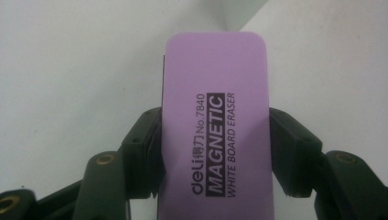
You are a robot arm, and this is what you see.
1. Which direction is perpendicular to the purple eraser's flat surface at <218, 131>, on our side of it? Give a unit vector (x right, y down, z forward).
x=-0.02, y=-0.14, z=-0.99
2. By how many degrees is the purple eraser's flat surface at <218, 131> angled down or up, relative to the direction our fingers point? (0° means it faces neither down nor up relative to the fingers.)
Up by 26°.
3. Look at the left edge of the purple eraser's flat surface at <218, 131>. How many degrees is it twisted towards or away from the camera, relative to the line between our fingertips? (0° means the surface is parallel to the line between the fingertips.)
Away by 1°.
